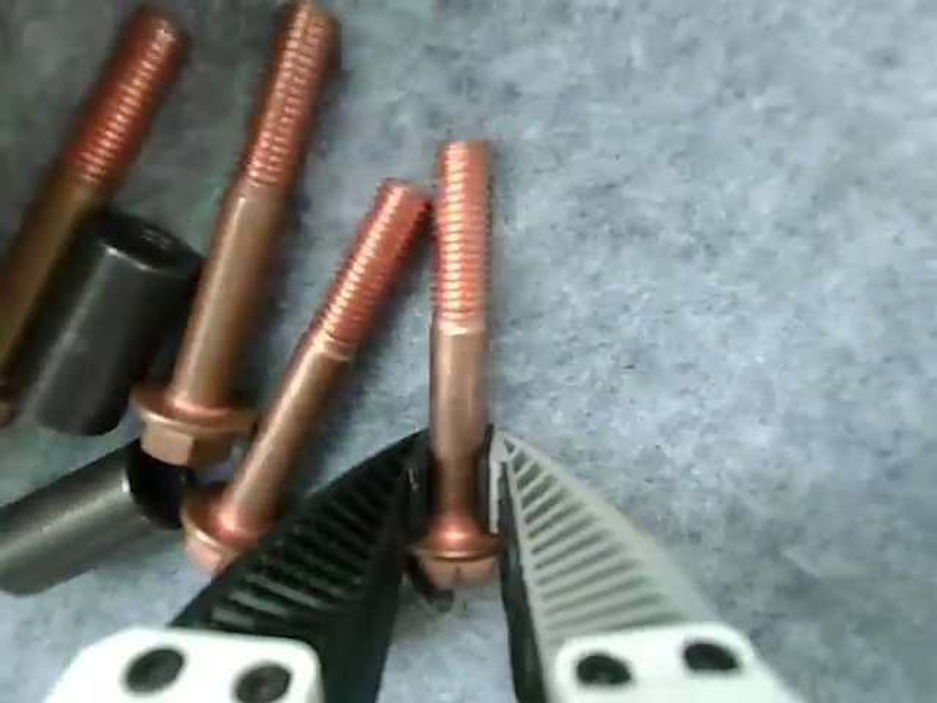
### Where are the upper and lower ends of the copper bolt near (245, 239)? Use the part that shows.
(319, 7) and (172, 463)

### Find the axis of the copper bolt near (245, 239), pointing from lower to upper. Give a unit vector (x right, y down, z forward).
x=0.36, y=-0.91, z=-0.18

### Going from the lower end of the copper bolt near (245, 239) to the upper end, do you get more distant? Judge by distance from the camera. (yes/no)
No.

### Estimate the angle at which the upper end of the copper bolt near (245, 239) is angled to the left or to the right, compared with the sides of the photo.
18° right.

